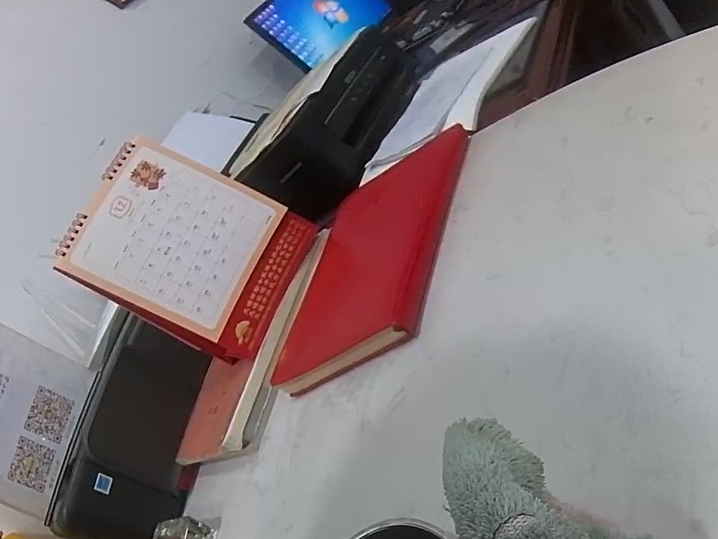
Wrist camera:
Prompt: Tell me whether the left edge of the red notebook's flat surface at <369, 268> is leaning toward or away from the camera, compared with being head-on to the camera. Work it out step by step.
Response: Normal (right, down, forward): (-0.75, -0.55, -0.37)
Result: away from the camera

